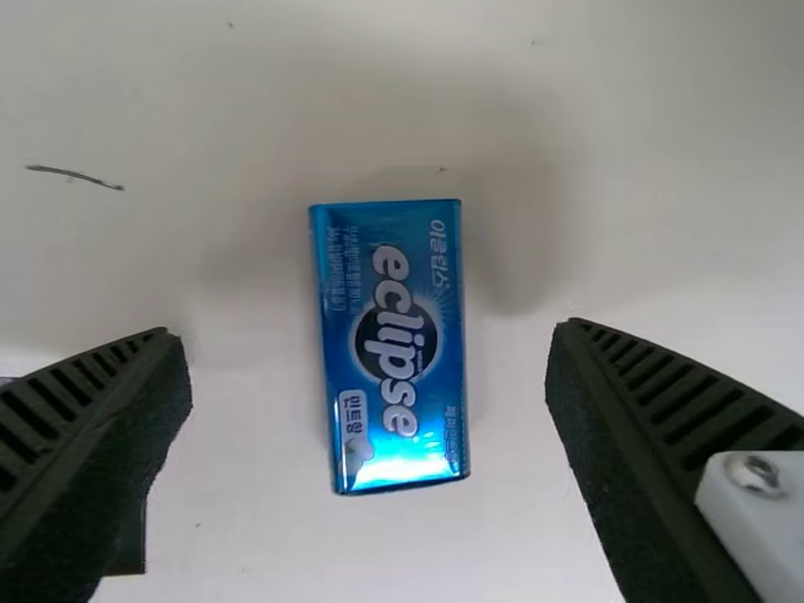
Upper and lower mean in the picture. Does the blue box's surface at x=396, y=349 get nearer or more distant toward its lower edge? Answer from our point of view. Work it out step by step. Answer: Normal (right, down, forward): (0.16, 0.14, -0.98)
Result: More distant
